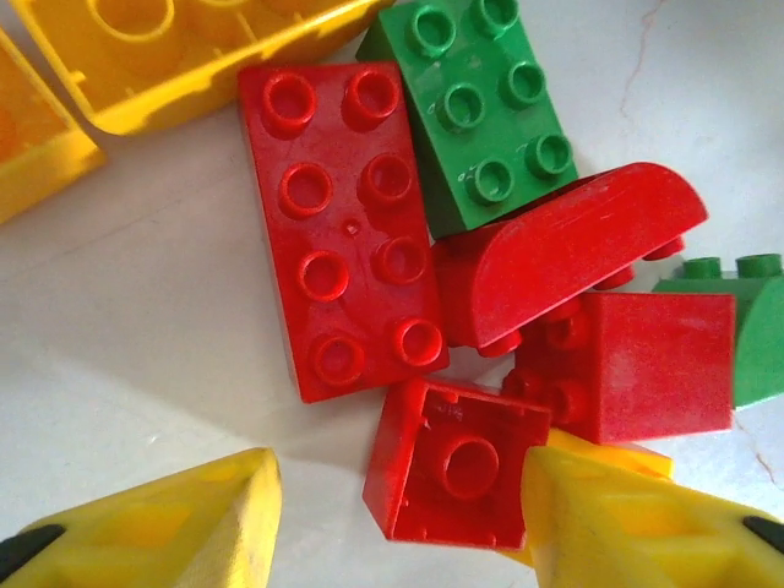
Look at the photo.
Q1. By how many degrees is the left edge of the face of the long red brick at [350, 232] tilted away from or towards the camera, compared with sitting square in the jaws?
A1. Towards by 17 degrees.

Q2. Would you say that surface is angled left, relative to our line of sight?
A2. Nope.

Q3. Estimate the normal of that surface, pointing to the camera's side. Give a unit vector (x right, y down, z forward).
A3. [0.27, 0.01, -0.96]

